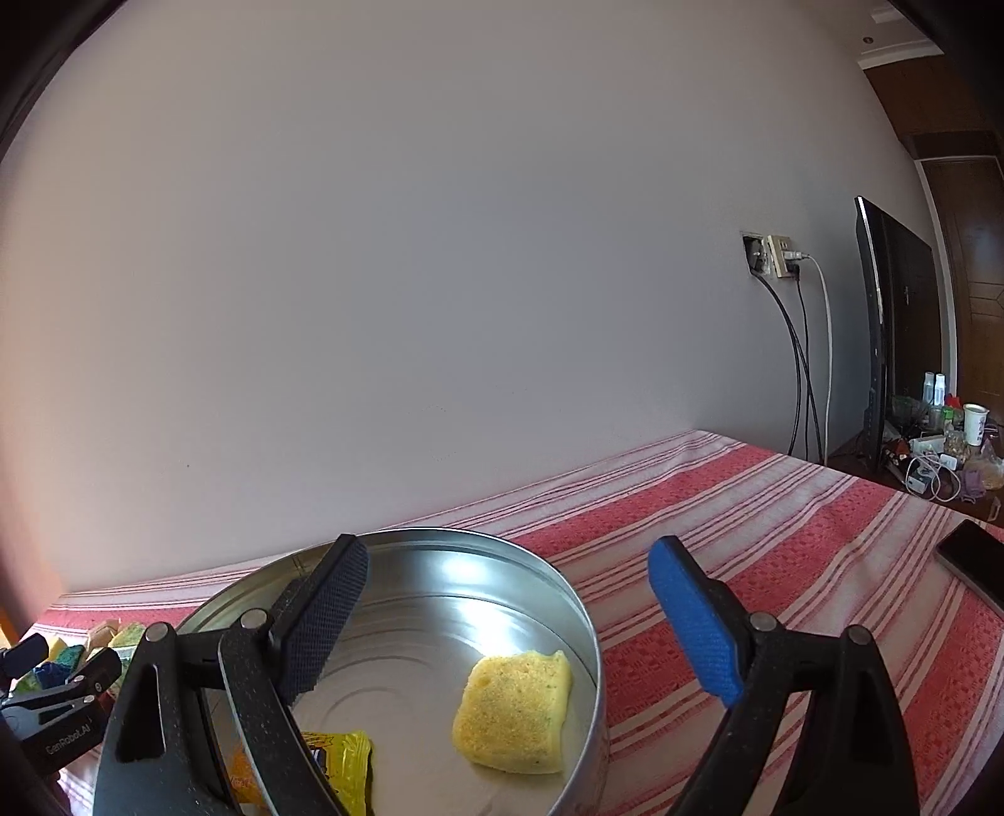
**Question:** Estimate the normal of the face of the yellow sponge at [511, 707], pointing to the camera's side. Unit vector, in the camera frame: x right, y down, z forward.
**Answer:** [-0.20, -0.96, -0.19]

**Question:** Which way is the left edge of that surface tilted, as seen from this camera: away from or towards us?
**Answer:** away from us

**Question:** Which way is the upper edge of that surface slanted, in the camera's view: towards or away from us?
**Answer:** away from us

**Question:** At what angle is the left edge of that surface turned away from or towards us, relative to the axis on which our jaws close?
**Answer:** away from us by 12°

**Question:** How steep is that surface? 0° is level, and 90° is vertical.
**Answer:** 0°

